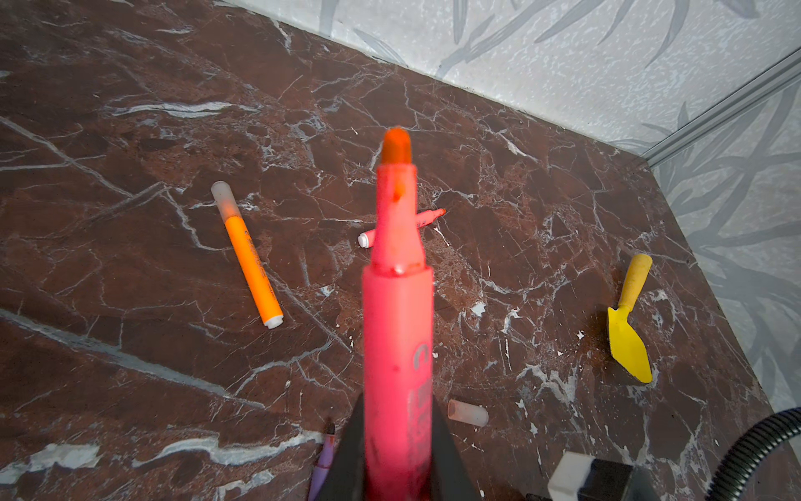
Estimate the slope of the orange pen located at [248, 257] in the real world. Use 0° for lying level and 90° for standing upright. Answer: 0°
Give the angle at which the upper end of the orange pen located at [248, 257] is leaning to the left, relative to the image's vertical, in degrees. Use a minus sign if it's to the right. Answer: 22
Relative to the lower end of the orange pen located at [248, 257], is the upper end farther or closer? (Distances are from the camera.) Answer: farther
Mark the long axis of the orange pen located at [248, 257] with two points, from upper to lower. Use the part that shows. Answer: [217, 181] and [276, 326]
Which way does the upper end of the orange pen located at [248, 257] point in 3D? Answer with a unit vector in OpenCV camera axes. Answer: [-0.49, -0.85, 0.21]
